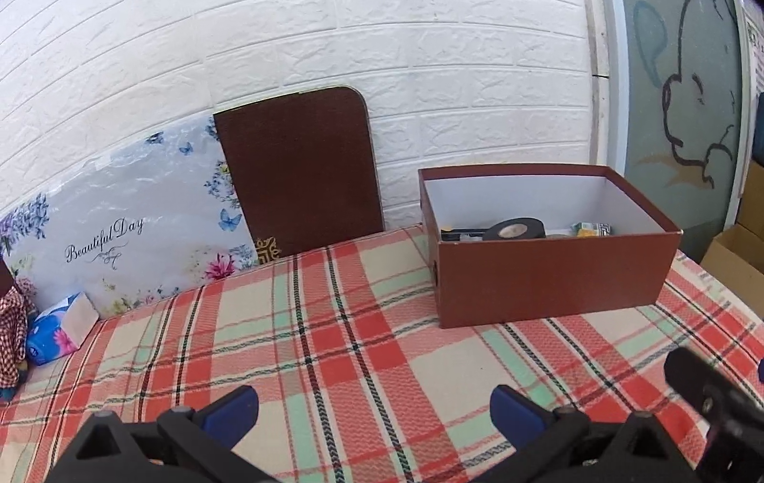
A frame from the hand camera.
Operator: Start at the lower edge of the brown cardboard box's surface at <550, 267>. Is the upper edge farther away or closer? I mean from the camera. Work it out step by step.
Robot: Normal (right, down, forward): [0.01, 0.56, -0.83]
Result: Closer.
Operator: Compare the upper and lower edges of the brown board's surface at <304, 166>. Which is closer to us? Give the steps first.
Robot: Normal (right, down, forward): [0.27, 0.36, -0.89]
Result: Upper.
